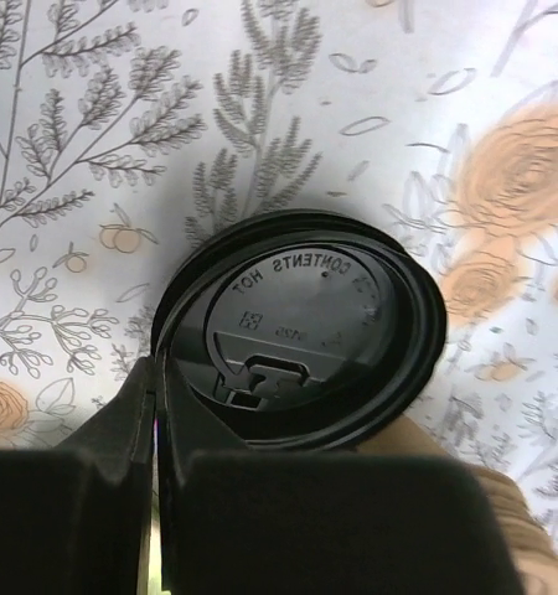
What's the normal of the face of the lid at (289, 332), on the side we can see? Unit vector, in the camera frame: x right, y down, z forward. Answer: (0.24, 0.47, -0.85)
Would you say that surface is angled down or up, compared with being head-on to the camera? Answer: down
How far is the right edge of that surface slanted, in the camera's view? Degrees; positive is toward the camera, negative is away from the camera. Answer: -17
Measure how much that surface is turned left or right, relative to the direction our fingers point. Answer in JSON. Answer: {"direction": "right", "degrees": 2}
